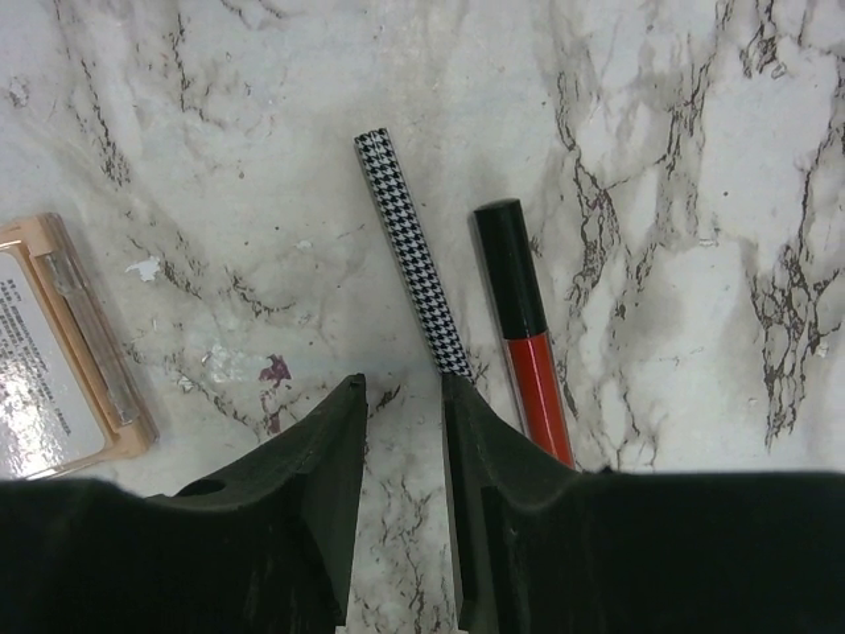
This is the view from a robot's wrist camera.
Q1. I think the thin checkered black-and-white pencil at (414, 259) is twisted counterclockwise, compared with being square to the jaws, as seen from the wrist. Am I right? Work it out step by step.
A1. Ends: upper (368, 132); lower (457, 380)
Axis, lower to upper (right, down, forward): [-0.33, -0.91, -0.26]
Fingers: [0.00, -0.76, 0.65]
Result: Yes

